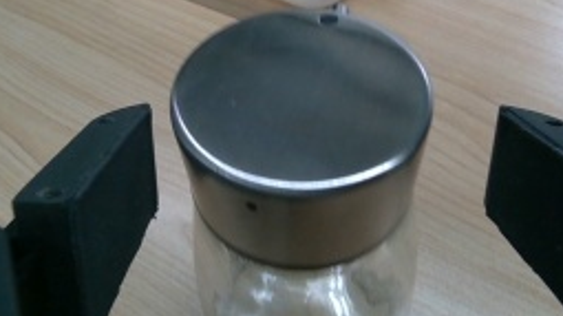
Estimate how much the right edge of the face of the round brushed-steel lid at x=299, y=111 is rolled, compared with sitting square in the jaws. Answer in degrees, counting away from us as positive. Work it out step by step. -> Normal (right, down, forward): x=-0.04, y=-0.61, z=-0.79
Line between the fingertips: x=1.00, y=0.00, z=0.01
Result: -3
